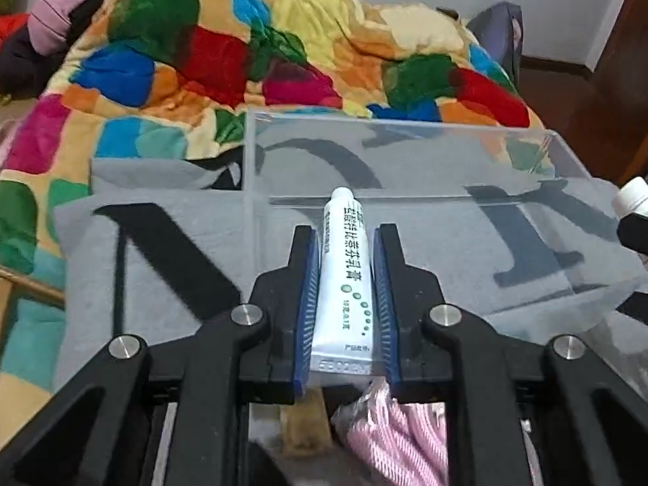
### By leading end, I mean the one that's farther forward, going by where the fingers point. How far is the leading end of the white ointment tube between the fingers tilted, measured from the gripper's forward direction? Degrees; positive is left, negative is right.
0

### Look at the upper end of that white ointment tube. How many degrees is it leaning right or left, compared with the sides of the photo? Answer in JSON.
{"direction": "left", "degrees": 1}

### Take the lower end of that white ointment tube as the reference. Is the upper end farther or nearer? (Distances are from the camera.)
farther

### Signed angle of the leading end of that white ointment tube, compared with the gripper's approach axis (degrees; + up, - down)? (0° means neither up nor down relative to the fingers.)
8

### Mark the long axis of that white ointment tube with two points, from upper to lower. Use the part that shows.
[343, 187] and [346, 376]

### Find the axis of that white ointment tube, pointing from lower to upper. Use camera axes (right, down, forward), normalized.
x=0.03, y=-0.63, z=0.78

